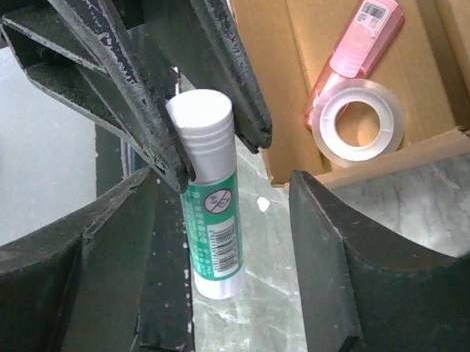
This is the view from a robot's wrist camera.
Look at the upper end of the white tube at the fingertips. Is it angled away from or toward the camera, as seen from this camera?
Toward.
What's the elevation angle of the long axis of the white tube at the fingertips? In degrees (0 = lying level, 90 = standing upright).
34 deg.
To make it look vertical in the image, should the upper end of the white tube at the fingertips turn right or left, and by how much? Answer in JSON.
{"turn": "right", "degrees": 5}
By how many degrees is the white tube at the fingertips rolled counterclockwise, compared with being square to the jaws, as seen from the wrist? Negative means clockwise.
1
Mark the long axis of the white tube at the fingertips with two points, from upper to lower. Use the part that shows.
(204, 89) and (221, 299)
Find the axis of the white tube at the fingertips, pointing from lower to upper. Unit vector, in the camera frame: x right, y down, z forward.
(-0.03, -0.74, -0.67)
